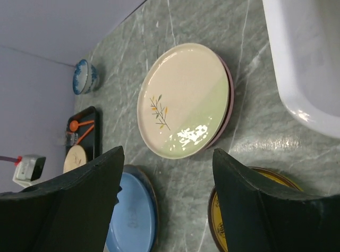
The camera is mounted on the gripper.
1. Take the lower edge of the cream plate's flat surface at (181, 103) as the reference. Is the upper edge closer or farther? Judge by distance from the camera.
farther
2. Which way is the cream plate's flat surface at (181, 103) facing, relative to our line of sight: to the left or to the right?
left
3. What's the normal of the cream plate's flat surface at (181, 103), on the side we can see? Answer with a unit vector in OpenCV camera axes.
x=-0.69, y=-0.12, z=-0.71
